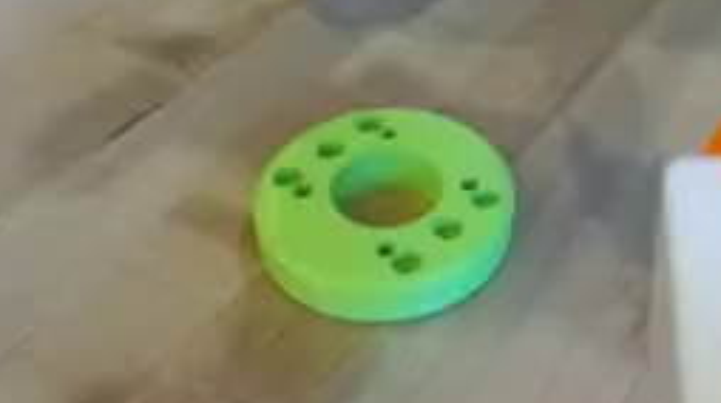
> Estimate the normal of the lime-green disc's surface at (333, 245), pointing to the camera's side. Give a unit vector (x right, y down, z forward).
x=-0.05, y=-0.69, z=-0.72
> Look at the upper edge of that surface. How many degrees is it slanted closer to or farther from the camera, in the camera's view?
42° farther
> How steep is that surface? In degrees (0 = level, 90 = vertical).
0°
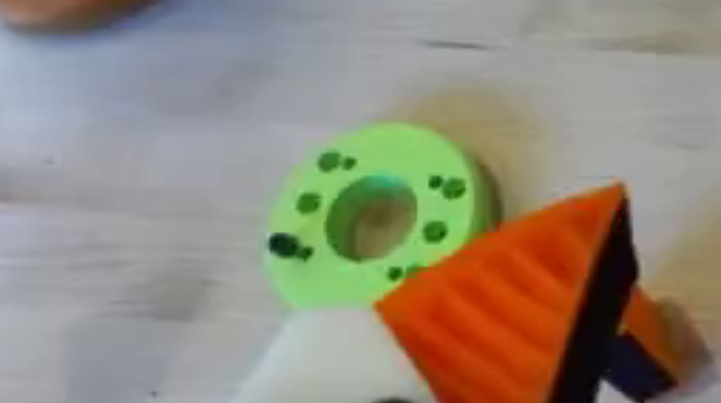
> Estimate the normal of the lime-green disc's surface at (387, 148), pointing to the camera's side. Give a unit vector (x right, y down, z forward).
x=-0.46, y=-0.36, z=-0.81
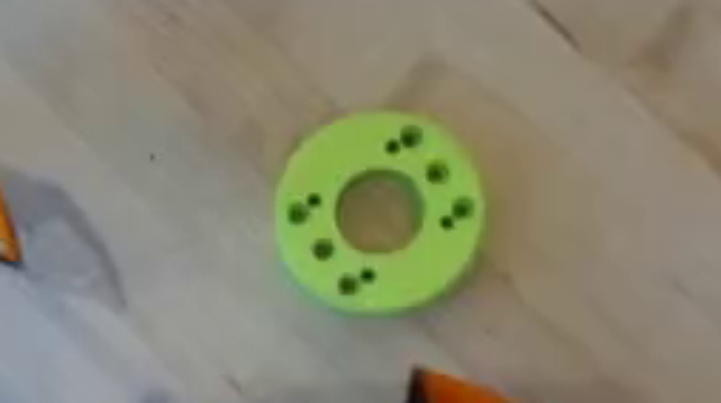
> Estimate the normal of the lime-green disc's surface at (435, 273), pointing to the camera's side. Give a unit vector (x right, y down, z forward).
x=0.08, y=-0.15, z=-0.99
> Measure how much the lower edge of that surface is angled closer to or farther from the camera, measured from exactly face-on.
5° closer
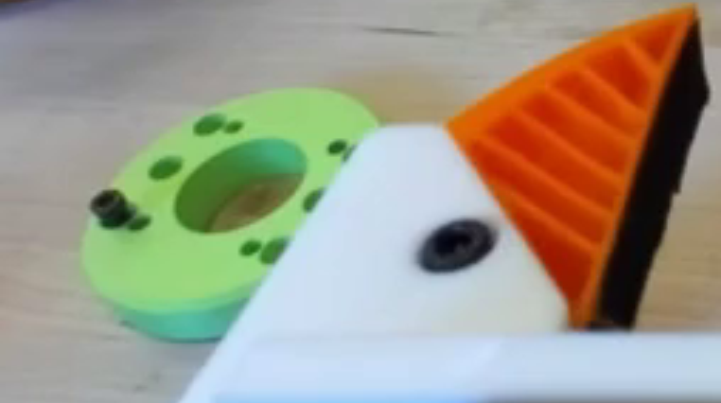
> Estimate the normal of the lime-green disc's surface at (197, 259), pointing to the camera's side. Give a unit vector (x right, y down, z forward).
x=-0.33, y=-0.62, z=-0.71
